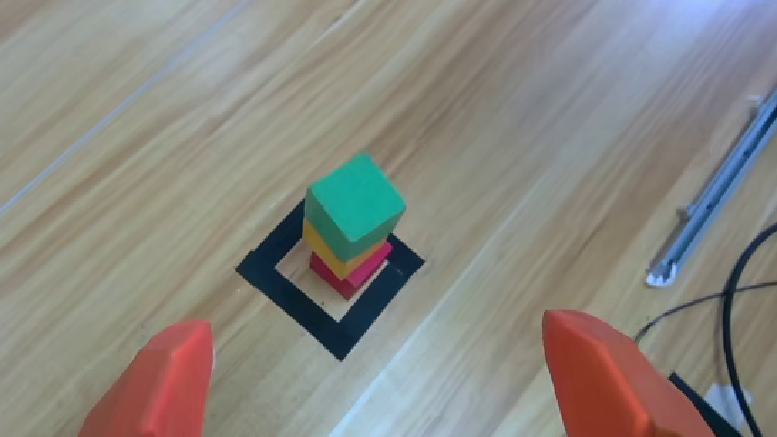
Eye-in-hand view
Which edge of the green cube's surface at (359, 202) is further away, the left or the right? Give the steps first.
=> Normal (right, down, forward): (0.21, -0.36, -0.91)
Result: Right
